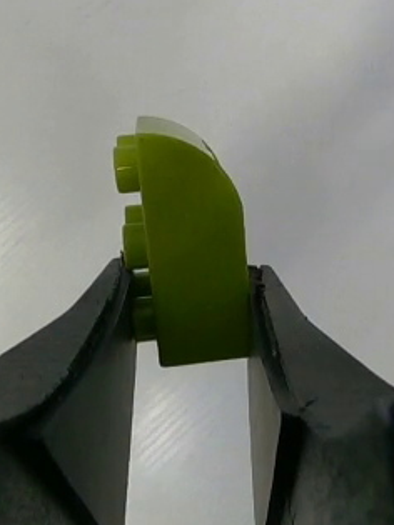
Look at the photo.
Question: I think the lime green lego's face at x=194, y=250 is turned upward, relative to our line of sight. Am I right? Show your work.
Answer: Normal (right, down, forward): (0.07, 0.38, -0.92)
Result: No

